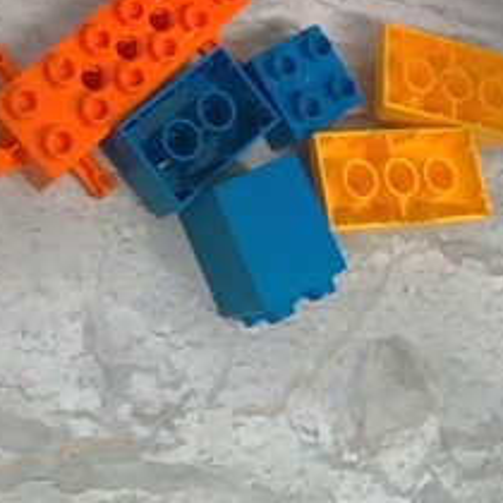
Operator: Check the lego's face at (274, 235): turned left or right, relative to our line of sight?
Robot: right
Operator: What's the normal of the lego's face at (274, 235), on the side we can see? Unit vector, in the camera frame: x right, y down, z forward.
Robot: (0.41, -0.10, -0.91)
